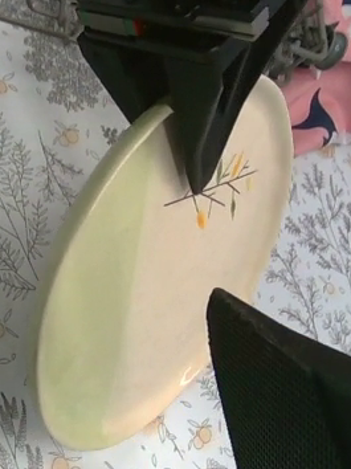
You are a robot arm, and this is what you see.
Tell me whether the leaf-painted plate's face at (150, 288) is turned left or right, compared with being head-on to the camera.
Right.

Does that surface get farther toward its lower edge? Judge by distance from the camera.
Yes.

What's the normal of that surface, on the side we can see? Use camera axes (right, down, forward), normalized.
(0.80, 0.36, -0.47)

